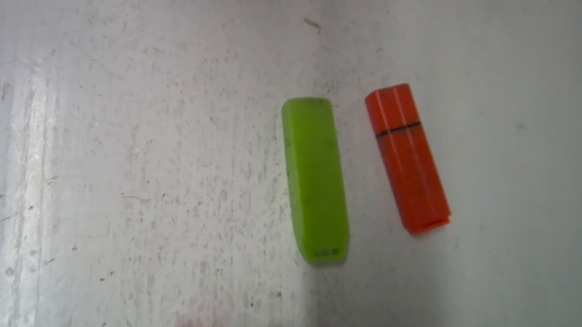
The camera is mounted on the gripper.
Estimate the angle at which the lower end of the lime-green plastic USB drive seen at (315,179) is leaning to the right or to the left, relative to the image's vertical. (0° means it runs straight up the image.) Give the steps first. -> Ends: lower (324,263); upper (306,95)
Result: 6 deg right
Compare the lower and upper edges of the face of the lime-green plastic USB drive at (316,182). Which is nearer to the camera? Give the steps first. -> Normal (right, down, forward): (0.36, -0.23, -0.90)
Result: lower
